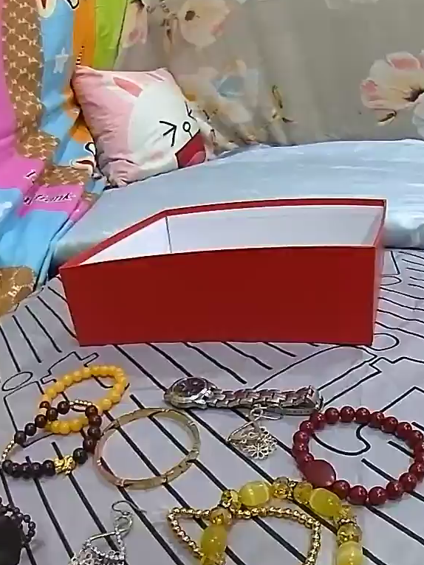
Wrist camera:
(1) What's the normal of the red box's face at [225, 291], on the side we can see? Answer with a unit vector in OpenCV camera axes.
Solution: [-0.34, 0.37, -0.86]
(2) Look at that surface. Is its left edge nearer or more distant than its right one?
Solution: more distant
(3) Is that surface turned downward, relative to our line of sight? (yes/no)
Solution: yes
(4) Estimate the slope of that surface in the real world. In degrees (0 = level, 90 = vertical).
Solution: 90°
